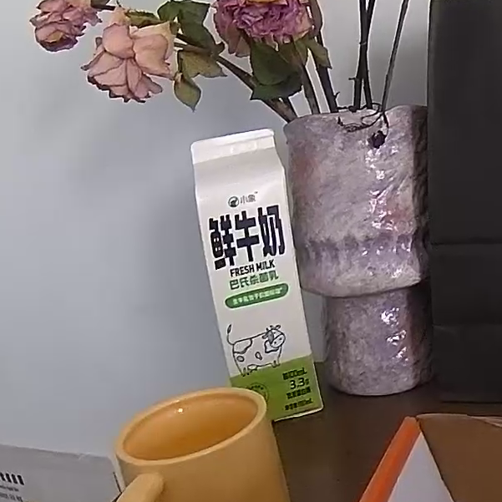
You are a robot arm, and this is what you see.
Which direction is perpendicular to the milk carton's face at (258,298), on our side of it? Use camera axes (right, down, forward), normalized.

(0.11, 0.10, -0.99)

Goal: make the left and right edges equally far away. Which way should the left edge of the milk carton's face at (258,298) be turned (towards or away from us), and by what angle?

Turn it away from us by 7 degrees.

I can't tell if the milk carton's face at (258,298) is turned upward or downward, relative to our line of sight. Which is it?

Down.

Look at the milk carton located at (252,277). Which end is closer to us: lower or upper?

Upper.

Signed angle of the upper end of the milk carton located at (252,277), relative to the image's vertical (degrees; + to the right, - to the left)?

-8

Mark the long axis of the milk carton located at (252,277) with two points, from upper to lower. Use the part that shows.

(239,133) and (277,420)

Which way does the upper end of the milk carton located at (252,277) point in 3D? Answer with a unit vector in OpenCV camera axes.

(-0.15, -0.98, -0.09)

